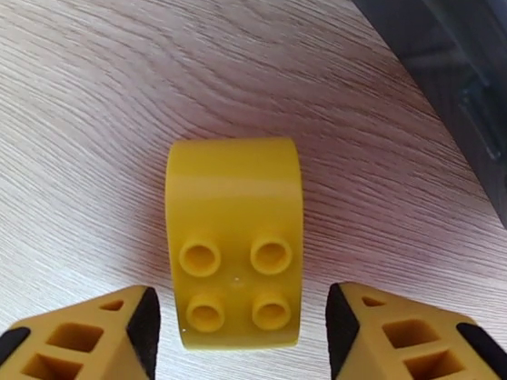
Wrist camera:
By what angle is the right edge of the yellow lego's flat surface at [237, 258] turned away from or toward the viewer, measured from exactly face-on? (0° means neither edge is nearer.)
2 degrees away
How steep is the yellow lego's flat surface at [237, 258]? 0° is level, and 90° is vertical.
3 degrees
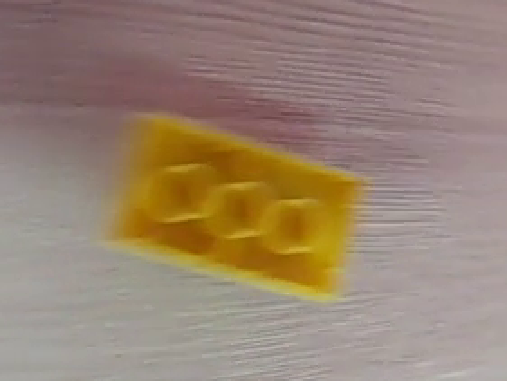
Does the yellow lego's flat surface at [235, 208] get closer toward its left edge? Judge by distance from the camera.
Yes
